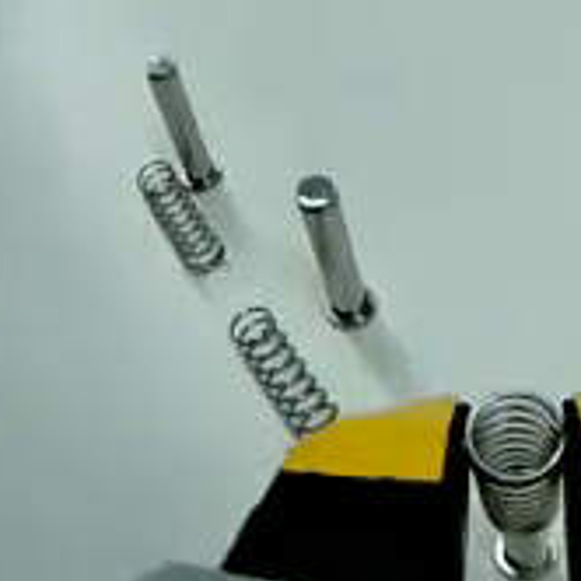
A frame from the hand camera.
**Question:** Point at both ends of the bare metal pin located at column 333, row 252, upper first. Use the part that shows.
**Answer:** column 311, row 176 and column 358, row 327

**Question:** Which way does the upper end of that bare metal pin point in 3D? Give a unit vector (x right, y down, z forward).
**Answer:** (-0.23, -0.57, -0.79)

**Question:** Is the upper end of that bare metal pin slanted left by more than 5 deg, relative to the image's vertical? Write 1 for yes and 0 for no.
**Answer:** 1

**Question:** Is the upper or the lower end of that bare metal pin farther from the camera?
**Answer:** Lower.

